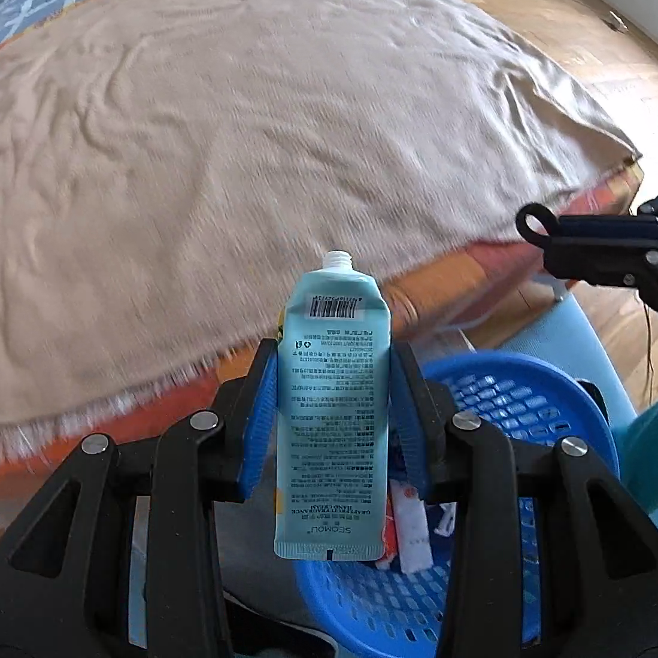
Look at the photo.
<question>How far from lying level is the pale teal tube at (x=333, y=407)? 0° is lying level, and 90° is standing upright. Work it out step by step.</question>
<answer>Ends: lower (x=327, y=561); upper (x=338, y=250)
Axis, upper to lower (right, down, forward): [-0.04, 0.98, -0.18]
Up: [0.09, -0.27, -0.96]
Result: 5°.</answer>
